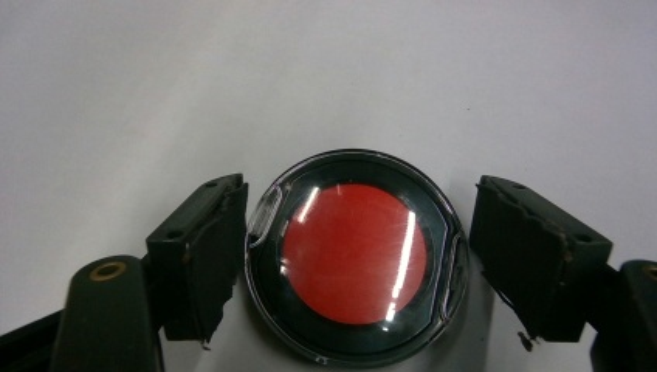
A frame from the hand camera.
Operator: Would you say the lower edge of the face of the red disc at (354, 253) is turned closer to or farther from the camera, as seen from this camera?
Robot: Closer.
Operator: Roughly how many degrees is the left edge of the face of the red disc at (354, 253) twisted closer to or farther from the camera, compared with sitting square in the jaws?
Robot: 1 degree closer.
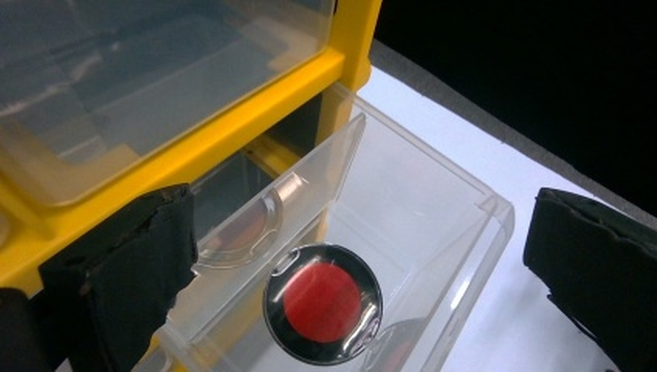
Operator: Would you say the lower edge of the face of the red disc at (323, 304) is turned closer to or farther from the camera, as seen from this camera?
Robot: Closer.
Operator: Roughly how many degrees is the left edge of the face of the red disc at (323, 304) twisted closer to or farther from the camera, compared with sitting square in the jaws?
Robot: 4 degrees closer.
